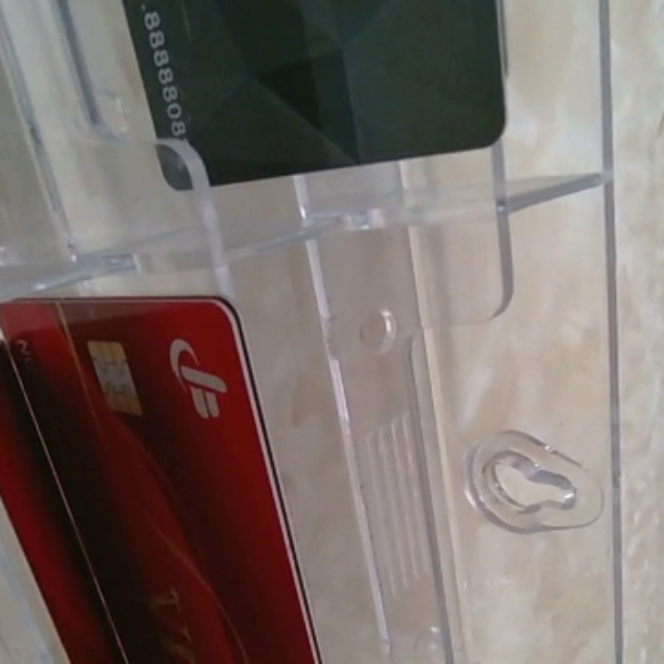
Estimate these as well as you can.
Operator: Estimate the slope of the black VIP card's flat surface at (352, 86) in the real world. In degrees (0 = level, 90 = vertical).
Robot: 72°.
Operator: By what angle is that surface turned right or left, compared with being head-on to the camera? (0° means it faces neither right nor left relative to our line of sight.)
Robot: 28° left.
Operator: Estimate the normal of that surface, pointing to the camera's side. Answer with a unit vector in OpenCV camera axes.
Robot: x=-0.48, y=0.36, z=-0.80
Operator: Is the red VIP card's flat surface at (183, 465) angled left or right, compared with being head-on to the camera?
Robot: Left.
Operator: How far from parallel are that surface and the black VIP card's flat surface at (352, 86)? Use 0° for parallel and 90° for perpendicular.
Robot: 6°.
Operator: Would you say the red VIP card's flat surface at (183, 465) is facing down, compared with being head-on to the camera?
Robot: Yes.
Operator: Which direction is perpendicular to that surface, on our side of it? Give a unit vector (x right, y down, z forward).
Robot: x=-0.56, y=0.30, z=-0.77
